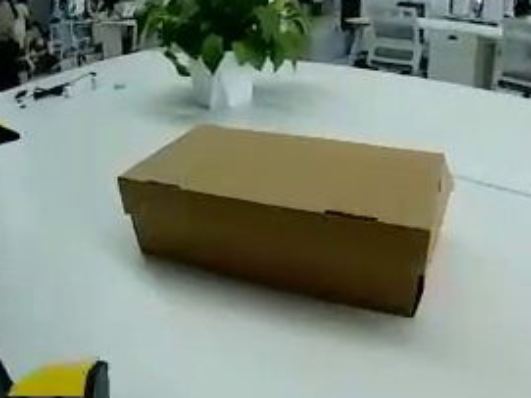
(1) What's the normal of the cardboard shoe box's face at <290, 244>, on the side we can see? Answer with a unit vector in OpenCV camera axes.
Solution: (-0.43, 0.49, -0.76)
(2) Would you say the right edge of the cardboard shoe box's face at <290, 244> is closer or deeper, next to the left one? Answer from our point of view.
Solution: Closer.
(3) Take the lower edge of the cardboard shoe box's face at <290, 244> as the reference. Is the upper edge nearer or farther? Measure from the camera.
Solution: Nearer.
